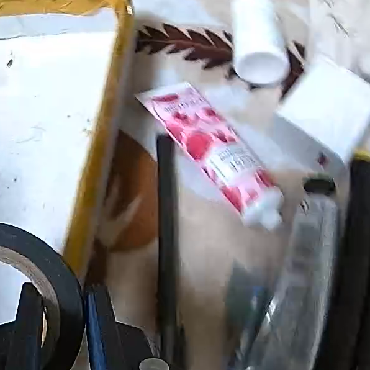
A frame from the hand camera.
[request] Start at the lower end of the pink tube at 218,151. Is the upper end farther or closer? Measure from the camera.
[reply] Farther.
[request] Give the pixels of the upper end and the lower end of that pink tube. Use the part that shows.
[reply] 155,82 and 277,224
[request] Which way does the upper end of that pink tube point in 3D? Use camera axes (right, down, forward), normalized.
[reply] [-0.52, -0.69, 0.50]
